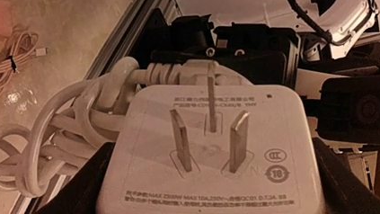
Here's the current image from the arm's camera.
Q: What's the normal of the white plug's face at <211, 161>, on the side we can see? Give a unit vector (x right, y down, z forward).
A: x=-0.07, y=-0.67, z=-0.74
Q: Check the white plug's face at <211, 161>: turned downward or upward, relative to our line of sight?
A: up
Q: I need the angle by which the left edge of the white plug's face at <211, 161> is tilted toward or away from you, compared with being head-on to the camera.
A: 2° away
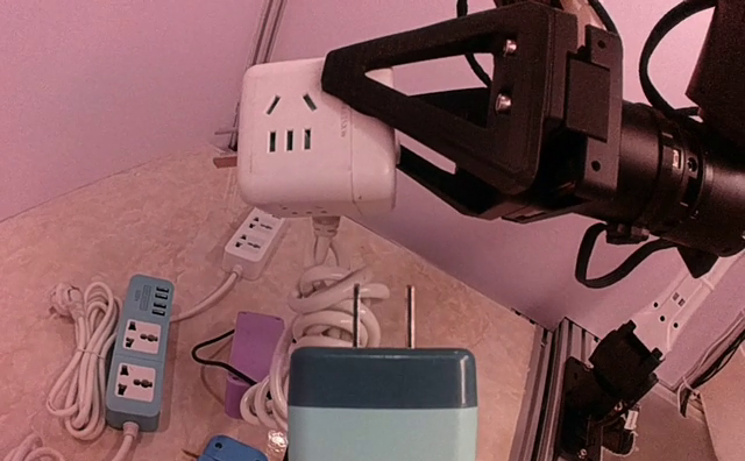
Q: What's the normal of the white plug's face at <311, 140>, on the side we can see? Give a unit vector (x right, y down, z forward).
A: x=-0.09, y=-0.06, z=-0.99
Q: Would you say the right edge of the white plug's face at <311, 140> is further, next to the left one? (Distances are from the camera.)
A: nope
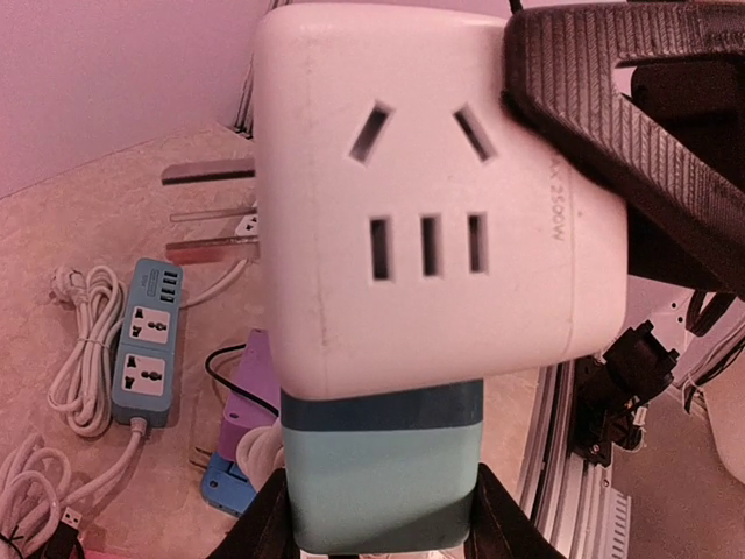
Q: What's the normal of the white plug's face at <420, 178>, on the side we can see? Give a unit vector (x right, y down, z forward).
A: x=0.16, y=0.16, z=-0.97
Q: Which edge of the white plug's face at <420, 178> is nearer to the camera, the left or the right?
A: left
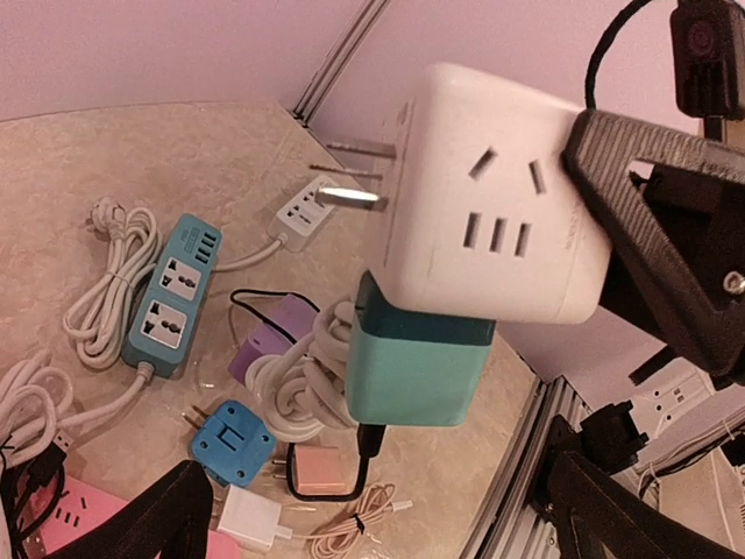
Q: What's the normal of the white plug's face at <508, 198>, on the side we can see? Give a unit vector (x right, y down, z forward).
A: x=0.10, y=0.29, z=-0.95
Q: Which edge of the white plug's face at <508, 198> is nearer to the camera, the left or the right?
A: left
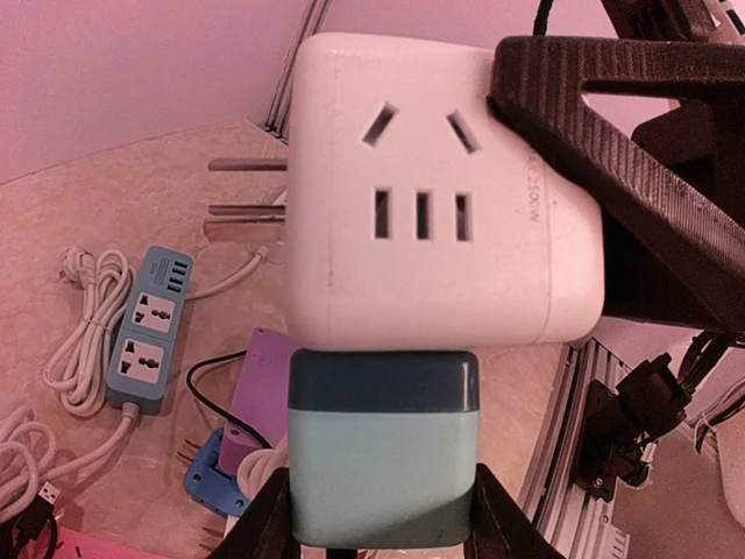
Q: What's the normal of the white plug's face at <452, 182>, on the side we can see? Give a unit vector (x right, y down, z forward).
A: x=0.10, y=0.00, z=-1.00
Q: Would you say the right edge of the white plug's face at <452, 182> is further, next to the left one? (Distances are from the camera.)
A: yep
